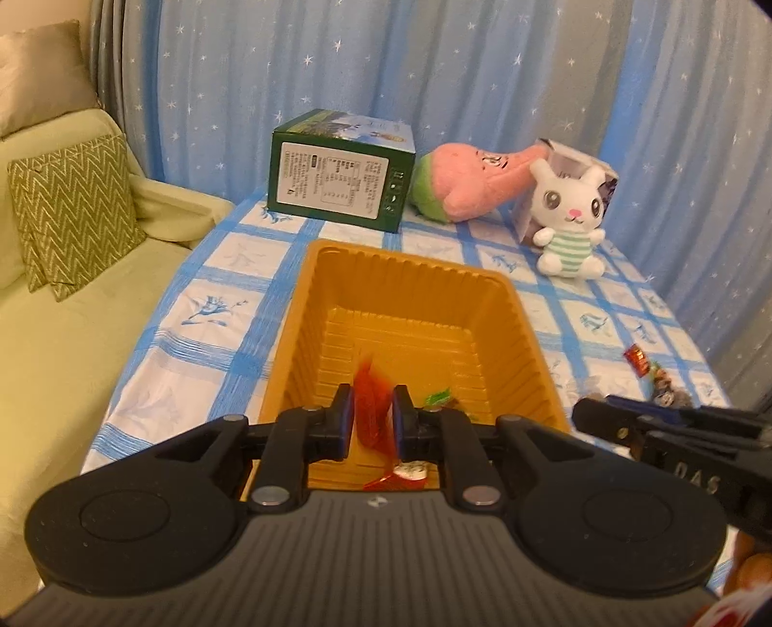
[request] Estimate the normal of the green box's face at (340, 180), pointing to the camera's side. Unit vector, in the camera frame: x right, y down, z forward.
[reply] x=-0.04, y=0.60, z=-0.80
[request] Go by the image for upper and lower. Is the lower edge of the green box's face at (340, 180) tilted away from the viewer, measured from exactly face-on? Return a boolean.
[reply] True
